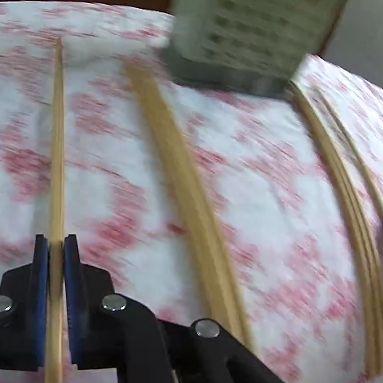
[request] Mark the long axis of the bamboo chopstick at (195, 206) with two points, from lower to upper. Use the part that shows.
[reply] (235, 356) and (132, 62)
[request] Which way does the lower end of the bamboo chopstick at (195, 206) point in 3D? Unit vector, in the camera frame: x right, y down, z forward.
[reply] (0.33, 0.83, -0.46)
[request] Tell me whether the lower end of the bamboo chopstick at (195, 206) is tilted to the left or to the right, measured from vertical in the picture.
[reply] To the right.
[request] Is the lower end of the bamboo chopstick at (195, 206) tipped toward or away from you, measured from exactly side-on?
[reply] Toward me.
